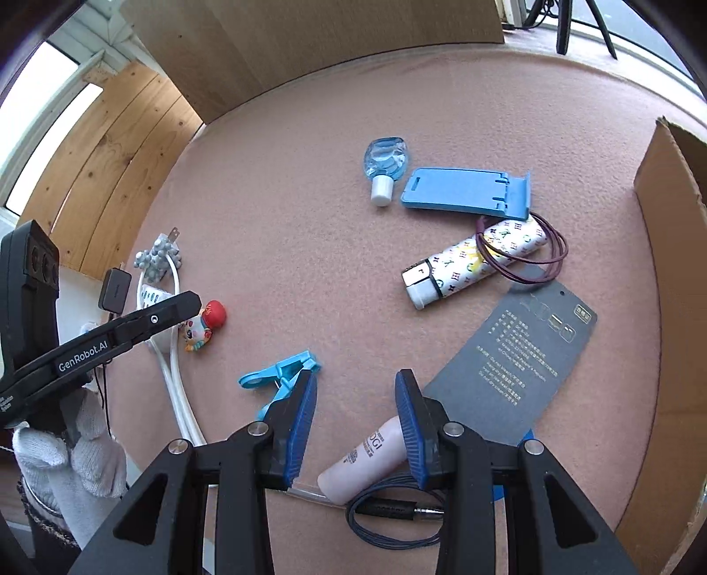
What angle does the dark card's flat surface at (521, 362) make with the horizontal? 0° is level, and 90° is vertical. 6 deg
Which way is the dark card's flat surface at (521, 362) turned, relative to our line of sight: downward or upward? up
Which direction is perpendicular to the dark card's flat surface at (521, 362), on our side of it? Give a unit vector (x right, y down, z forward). (-0.32, -0.41, -0.86)
